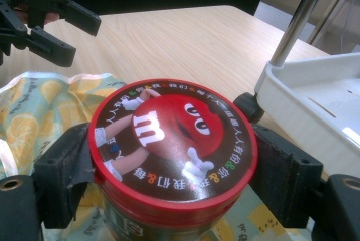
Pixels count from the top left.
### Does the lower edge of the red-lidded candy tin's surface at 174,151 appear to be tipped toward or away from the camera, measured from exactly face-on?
Toward the camera

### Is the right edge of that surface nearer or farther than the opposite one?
Farther

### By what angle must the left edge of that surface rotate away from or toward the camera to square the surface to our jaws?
Turn it 3° away from the camera

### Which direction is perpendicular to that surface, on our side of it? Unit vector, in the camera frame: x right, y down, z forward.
(0.17, -0.66, -0.73)

